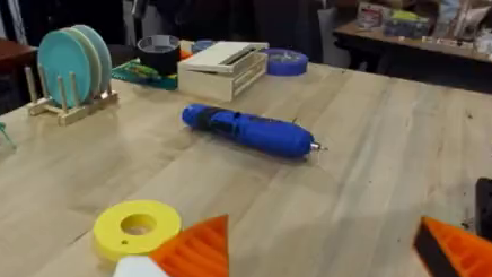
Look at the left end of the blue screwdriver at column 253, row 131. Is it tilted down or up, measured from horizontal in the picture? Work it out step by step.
Ends: left column 182, row 112; right column 323, row 150
Result: Up

